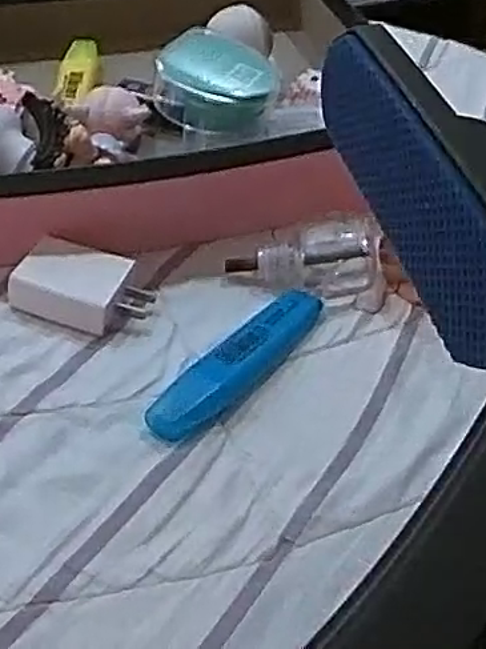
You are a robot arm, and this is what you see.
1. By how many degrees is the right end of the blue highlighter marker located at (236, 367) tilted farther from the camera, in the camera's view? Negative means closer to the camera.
36
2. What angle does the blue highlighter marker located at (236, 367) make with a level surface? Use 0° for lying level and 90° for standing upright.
4°
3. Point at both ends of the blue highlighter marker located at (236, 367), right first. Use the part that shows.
(313, 294) and (154, 435)
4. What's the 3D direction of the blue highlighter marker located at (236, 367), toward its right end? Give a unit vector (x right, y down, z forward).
(0.58, -0.54, 0.61)
